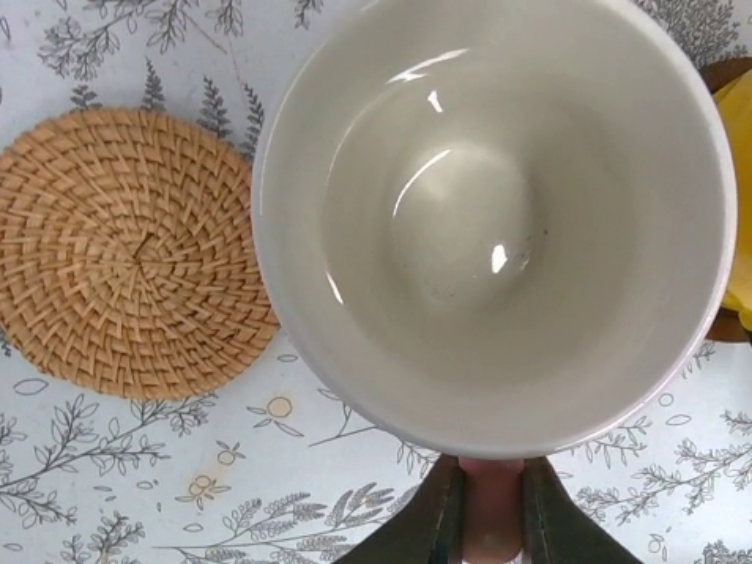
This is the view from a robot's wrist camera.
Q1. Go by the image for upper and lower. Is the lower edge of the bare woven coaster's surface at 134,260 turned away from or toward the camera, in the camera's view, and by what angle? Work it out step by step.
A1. Normal (right, down, forward): x=-0.03, y=0.02, z=-1.00
Result: 0 degrees

